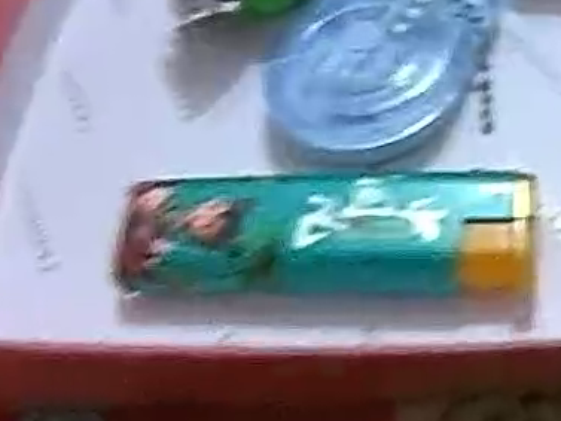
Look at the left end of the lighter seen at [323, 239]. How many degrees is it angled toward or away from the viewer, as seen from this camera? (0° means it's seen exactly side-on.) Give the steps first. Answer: Ends: left [112, 242]; right [536, 238]
Axis, right to left (right, down, forward): (-0.95, 0.01, 0.30)
Result: 16° away.
